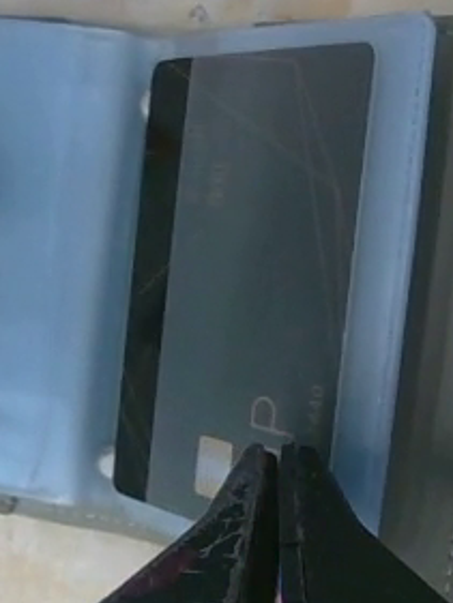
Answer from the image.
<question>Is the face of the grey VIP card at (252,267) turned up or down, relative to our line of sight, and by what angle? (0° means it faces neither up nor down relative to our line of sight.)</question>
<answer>6 deg up</answer>
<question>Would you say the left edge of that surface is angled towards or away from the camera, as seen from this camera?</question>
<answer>away</answer>
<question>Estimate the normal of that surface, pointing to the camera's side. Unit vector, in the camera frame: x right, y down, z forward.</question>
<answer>x=-0.66, y=-0.04, z=-0.75</answer>
